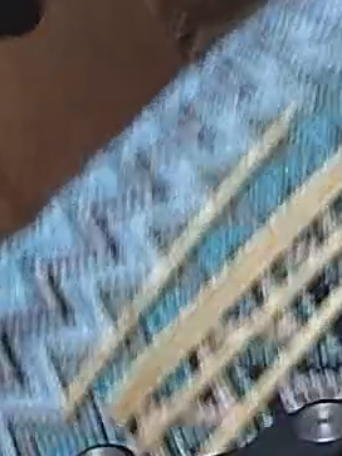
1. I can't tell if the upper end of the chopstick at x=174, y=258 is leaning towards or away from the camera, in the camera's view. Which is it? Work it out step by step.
Ends: upper x=296, y=108; lower x=63, y=412
Axis, lower to upper (right, down, forward): (0.63, -0.73, 0.28)
Result: away
